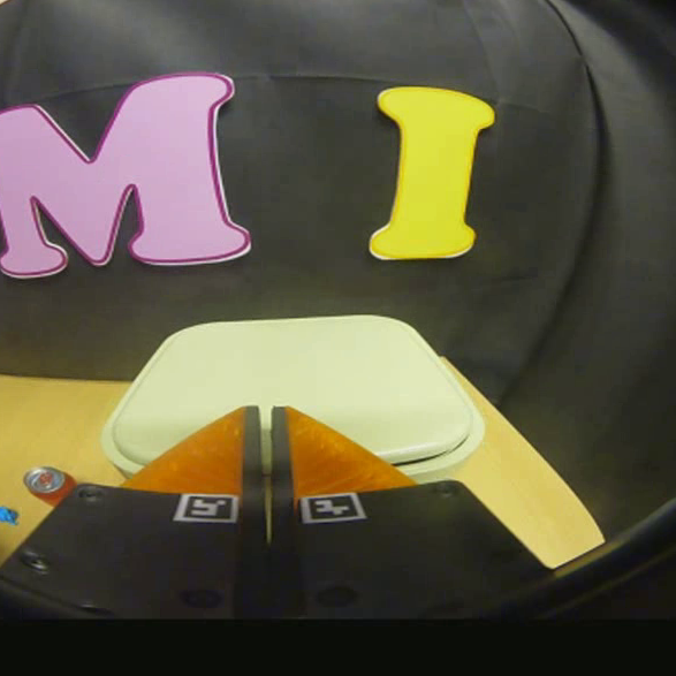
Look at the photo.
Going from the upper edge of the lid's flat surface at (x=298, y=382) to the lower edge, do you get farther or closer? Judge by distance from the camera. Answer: Closer
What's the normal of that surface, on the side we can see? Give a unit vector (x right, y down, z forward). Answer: x=0.03, y=-0.87, z=-0.50
